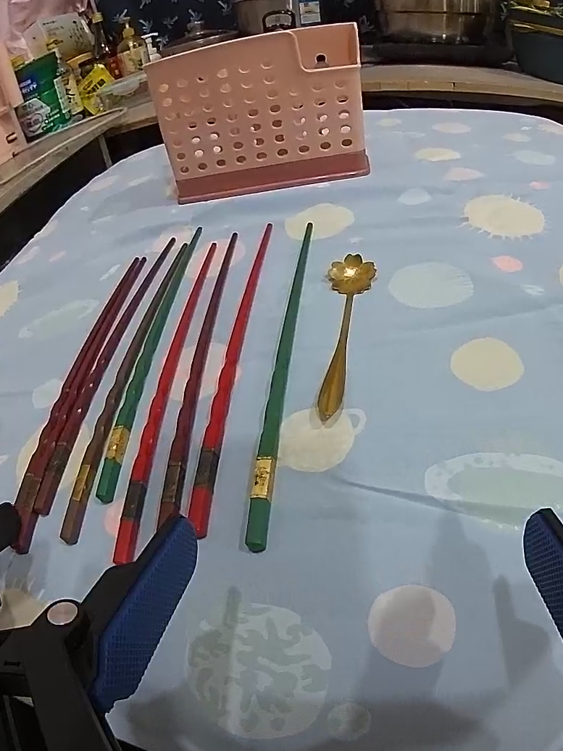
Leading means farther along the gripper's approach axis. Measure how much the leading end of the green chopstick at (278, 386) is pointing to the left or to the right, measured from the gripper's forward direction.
0 degrees
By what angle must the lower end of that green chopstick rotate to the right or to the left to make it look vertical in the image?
turn it to the right by 10 degrees
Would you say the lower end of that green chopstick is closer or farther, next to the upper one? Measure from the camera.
closer
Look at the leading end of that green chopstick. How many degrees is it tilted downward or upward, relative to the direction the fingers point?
upward by 34 degrees
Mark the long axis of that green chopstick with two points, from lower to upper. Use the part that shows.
(254, 552) and (310, 223)
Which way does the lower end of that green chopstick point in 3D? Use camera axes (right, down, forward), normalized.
(-0.12, 0.72, -0.68)
